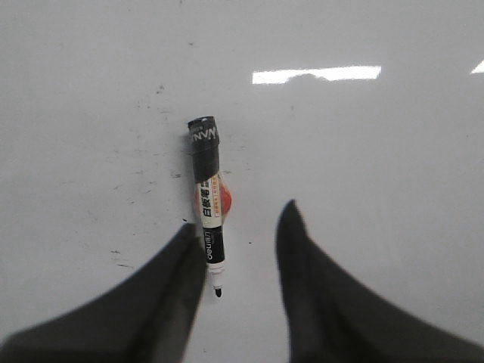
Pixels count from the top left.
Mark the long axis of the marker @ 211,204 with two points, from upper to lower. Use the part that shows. 203,117 and 218,297
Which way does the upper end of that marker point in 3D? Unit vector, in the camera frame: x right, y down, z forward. (-0.07, -0.97, -0.21)
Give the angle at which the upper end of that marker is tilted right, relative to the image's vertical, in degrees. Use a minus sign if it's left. -5
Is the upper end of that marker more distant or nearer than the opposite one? nearer
